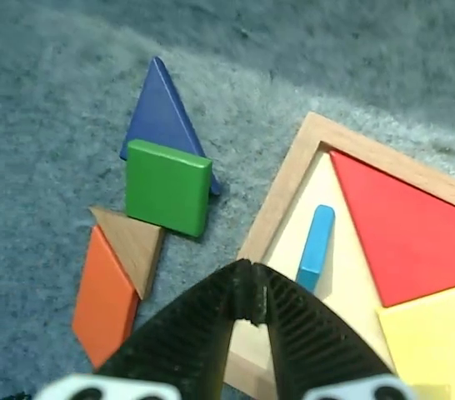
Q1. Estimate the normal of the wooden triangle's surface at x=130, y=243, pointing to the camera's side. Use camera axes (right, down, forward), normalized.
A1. x=-0.22, y=0.02, z=-0.97

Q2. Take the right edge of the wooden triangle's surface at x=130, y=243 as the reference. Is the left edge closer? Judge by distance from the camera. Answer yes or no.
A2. no

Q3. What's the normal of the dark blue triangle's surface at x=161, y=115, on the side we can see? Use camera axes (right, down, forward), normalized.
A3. x=-0.23, y=0.02, z=-0.97

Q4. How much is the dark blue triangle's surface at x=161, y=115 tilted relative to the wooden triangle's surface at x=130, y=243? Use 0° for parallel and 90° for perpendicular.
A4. 1°

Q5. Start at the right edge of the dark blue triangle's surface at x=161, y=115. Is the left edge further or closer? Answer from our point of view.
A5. further

